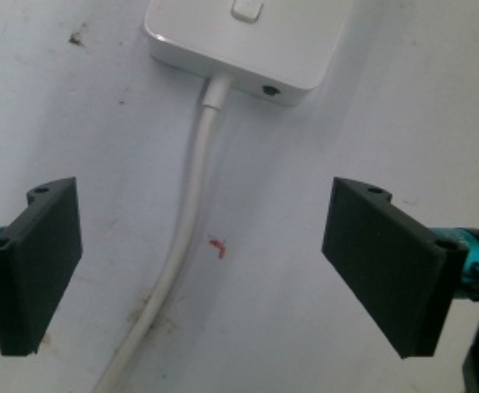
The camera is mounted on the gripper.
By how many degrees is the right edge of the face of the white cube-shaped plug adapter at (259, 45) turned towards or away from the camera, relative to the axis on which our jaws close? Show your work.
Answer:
Normal (right, down, forward): x=0.14, y=0.01, z=-0.99
Line between the fingertips: x=0.98, y=0.00, z=0.19
Result: 3° towards
